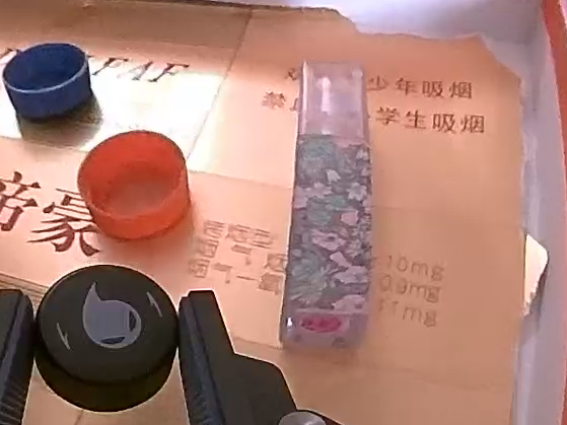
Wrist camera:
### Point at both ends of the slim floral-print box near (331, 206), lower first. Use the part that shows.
(321, 350) and (333, 61)

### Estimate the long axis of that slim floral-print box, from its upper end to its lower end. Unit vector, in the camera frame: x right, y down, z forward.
(-0.08, 0.85, -0.52)

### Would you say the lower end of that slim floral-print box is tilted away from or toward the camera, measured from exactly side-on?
toward the camera

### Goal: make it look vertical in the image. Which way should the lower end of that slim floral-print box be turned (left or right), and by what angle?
turn it right by 2 degrees

